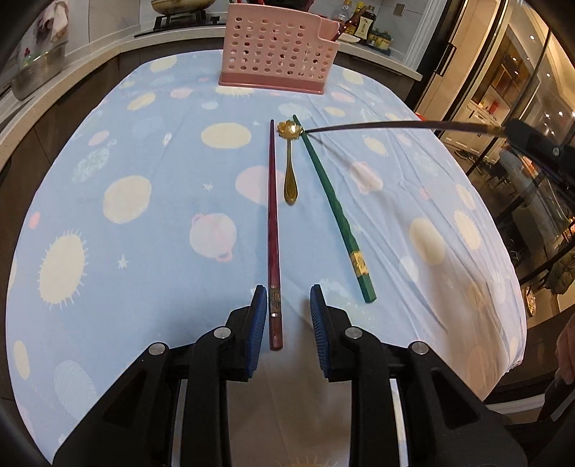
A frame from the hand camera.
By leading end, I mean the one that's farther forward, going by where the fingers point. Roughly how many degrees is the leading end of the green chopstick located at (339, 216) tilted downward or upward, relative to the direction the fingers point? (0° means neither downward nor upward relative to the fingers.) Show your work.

Ends: upper (301, 132); lower (371, 302)
Axis, lower to upper (right, down, forward): (-0.21, -0.84, 0.50)
Fingers: (-0.01, -0.27, 0.96)
Result: up by 44°

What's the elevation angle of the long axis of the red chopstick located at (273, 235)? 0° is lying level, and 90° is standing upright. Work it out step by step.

Ends: upper (271, 119); lower (277, 350)
Axis, lower to upper (right, down, forward): (-0.05, -0.85, 0.52)
Up: (0.20, -0.52, -0.83)
Result: 0°

